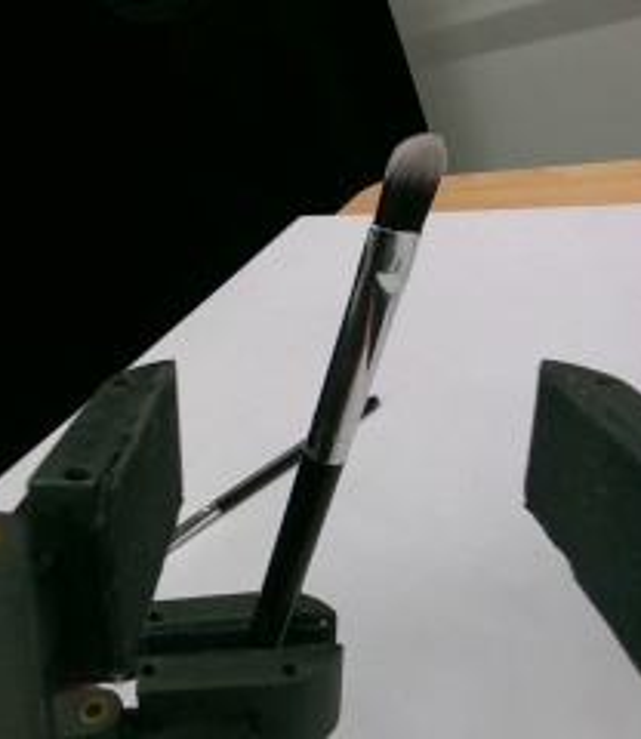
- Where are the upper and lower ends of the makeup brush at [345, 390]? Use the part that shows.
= [429, 132] and [261, 649]
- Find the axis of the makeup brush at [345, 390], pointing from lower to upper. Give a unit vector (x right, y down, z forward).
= x=0.26, y=-0.87, z=-0.42
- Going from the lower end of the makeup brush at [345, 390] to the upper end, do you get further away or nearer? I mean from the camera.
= nearer
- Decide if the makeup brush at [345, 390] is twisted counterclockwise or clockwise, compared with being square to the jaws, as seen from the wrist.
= CW
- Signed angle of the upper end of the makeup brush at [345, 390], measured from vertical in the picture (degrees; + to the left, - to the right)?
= -18
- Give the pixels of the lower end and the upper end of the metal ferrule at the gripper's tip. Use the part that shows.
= [322, 462] and [395, 229]
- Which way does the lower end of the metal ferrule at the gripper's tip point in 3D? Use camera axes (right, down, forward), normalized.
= x=-0.25, y=0.86, z=0.45
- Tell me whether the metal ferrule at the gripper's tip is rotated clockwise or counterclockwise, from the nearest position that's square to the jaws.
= CW
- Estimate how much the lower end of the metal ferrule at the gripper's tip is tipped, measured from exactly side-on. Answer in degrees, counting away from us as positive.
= 25
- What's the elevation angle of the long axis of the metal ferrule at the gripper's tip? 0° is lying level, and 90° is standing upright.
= 51°
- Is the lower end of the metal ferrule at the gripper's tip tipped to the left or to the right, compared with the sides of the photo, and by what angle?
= left by 17°
